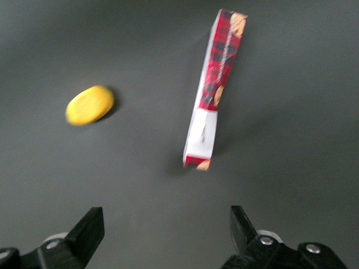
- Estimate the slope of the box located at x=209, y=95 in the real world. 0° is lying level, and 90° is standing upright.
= 1°.
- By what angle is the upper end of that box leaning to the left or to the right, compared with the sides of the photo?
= Right by 13°.
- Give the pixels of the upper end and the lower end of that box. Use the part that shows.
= x=229, y=10 and x=192, y=168
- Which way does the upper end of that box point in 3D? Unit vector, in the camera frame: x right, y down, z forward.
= [0.21, -0.97, -0.13]
